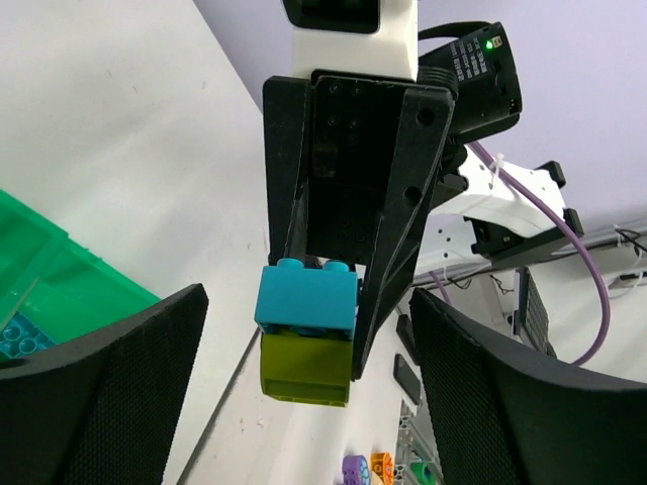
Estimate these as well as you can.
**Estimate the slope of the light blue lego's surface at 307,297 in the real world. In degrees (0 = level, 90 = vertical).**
60 degrees

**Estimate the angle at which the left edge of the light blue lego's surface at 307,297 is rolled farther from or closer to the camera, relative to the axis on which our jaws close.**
3 degrees farther from the camera

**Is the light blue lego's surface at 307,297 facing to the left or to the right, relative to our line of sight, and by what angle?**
5 degrees to the left

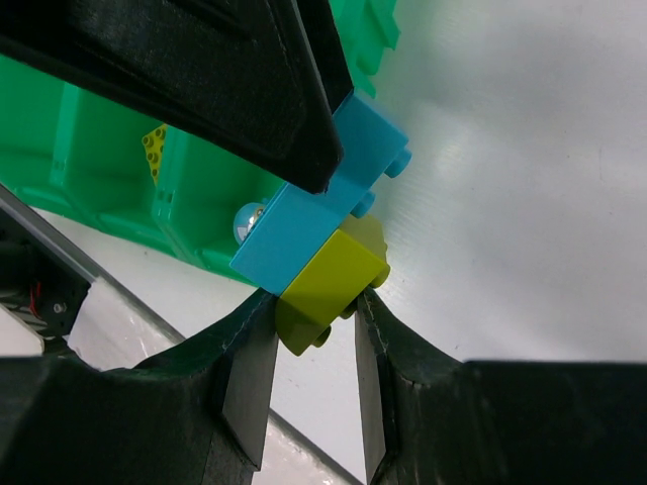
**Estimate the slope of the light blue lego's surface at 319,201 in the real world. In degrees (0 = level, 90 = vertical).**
29 degrees

